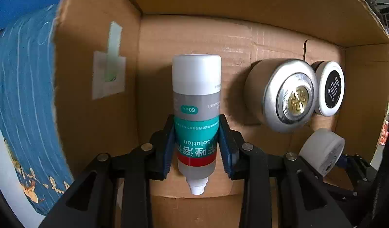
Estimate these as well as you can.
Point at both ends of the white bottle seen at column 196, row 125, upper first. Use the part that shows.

column 196, row 54 and column 197, row 194

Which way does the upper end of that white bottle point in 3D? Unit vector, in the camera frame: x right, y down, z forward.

[-0.01, -0.92, -0.40]

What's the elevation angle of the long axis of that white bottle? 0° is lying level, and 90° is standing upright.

4 deg

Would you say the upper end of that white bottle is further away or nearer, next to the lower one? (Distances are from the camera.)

nearer

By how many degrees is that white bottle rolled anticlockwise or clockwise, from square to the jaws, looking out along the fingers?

1 deg anticlockwise

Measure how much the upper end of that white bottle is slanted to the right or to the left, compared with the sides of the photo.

0 deg

